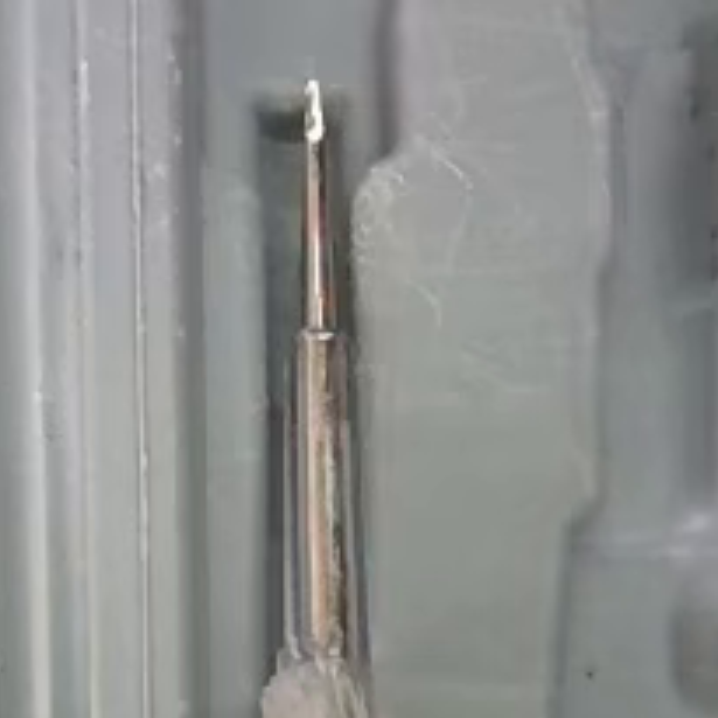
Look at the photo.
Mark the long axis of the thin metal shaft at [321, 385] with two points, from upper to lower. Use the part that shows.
[320, 81] and [322, 656]
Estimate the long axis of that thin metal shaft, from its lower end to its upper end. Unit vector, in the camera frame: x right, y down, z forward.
[-0.02, -0.94, 0.34]
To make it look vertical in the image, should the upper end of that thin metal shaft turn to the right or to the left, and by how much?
0°
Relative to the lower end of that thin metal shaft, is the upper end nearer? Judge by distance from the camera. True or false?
false
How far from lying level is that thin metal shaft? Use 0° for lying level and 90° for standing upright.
3°
